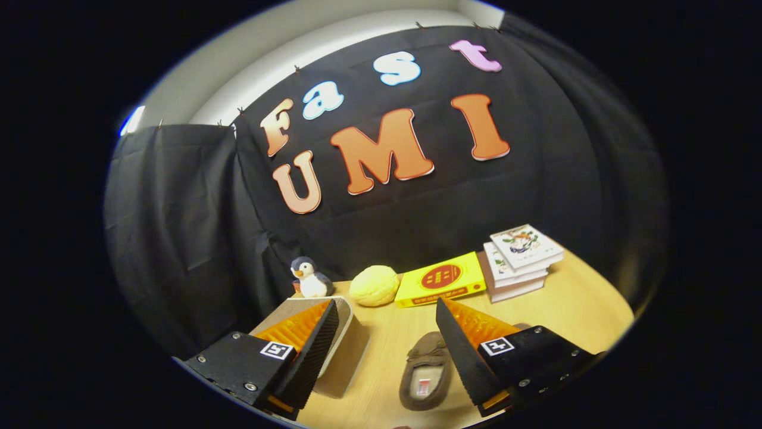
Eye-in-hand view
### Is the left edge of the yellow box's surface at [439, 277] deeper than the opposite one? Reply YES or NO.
YES

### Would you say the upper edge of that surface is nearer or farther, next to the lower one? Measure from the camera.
Farther

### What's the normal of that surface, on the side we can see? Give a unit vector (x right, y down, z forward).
x=-0.44, y=-0.88, z=-0.17

